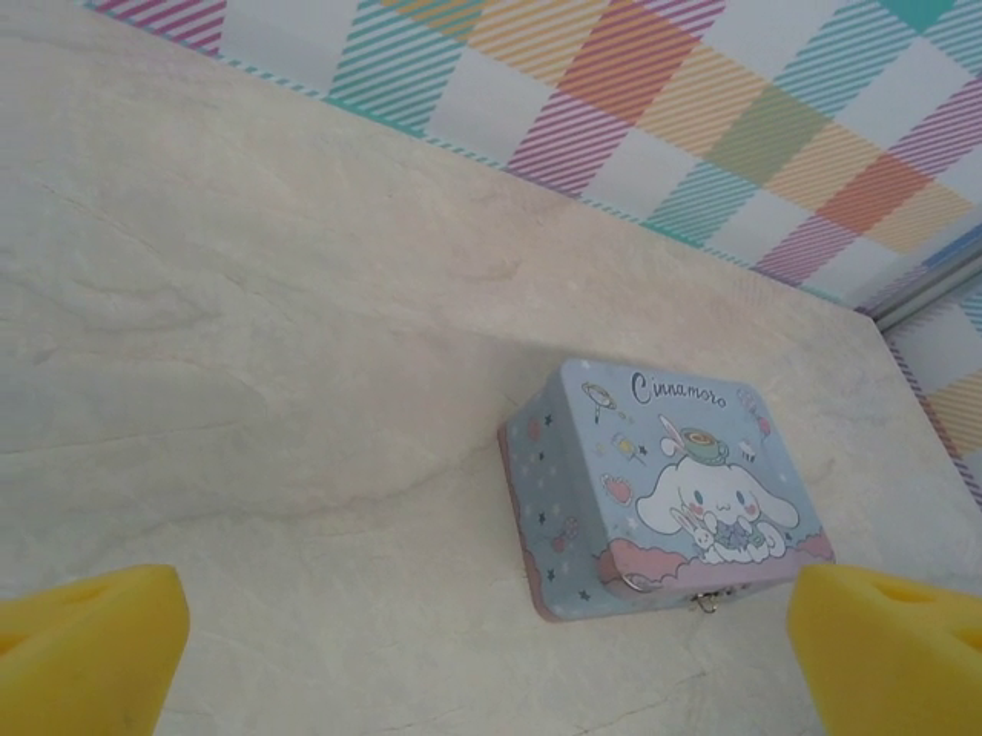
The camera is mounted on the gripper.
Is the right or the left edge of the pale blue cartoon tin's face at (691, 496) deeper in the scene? Right.
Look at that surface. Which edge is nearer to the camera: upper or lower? Lower.
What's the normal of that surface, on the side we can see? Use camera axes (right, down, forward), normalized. x=0.47, y=-0.52, z=-0.71
